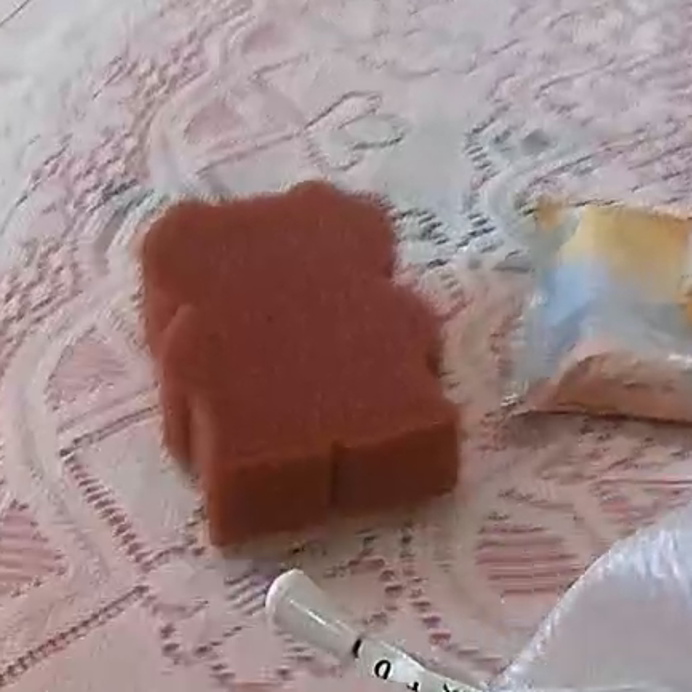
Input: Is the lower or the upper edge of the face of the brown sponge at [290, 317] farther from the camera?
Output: upper
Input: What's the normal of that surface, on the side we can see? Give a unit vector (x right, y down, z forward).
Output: (-0.02, -0.78, -0.63)
